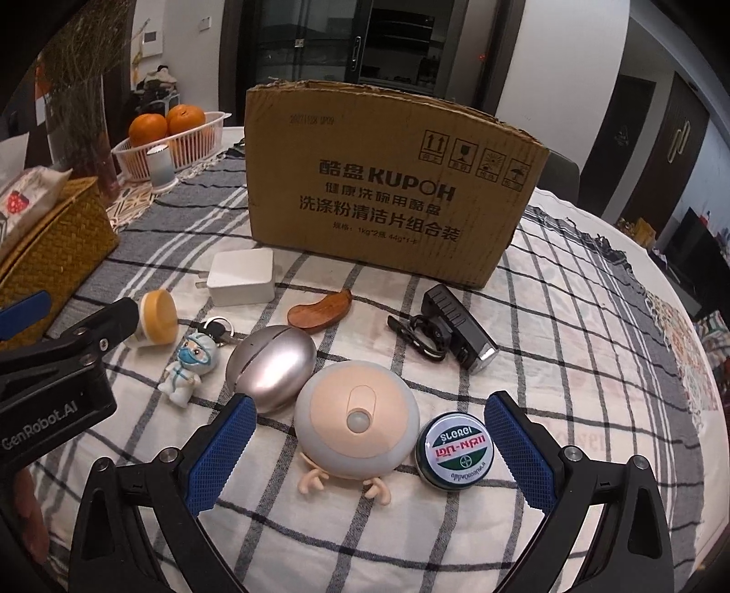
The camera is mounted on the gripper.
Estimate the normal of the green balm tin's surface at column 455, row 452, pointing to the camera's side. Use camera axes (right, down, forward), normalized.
(0.12, -0.68, -0.72)
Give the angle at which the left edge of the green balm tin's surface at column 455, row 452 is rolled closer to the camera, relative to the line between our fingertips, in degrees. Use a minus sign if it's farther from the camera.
7
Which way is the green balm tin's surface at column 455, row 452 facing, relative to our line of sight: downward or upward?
Upward
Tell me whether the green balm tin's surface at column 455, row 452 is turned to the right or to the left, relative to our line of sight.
To the right
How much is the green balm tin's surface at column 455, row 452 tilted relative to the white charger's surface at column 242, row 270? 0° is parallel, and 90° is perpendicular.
1°
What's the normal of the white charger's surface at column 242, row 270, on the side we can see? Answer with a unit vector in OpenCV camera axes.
(0.14, -0.67, -0.73)
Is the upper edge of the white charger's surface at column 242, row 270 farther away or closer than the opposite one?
Farther away
